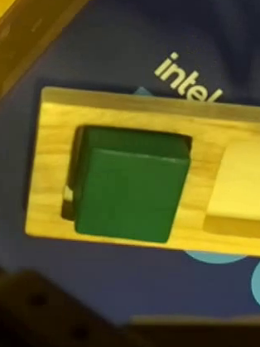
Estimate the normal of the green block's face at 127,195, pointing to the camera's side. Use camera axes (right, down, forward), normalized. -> (0.06, 0.59, -0.81)
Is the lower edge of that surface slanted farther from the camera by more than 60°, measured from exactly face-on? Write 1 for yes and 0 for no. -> 0
